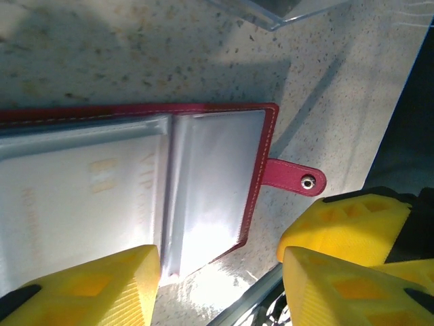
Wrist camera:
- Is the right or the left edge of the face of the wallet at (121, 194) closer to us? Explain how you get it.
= Normal (right, down, forward): (0.74, 0.36, -0.56)
Result: left
